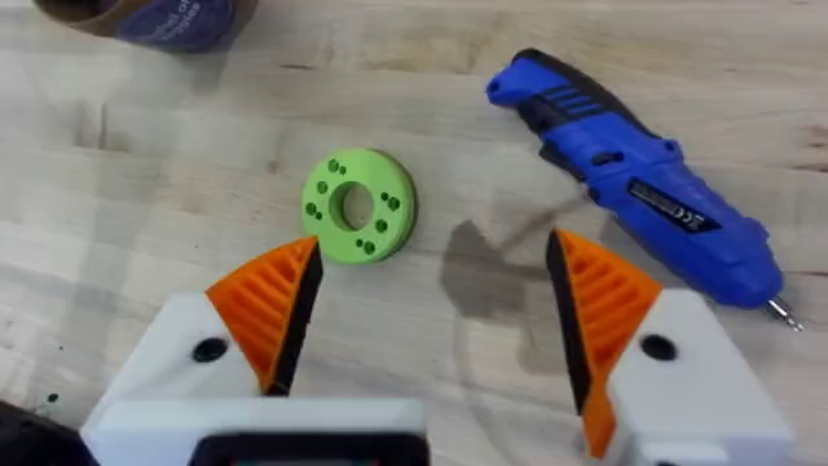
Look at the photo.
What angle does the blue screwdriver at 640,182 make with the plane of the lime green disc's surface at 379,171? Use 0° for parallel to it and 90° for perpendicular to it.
2 degrees
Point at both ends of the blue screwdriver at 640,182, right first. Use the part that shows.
797,332 and 510,57
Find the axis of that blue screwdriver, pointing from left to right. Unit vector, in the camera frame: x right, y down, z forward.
[0.62, 0.74, -0.25]
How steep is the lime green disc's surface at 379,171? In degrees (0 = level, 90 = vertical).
1 degree
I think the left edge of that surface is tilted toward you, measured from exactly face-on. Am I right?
no
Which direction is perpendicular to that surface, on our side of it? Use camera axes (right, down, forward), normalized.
[-0.34, 0.01, -0.94]
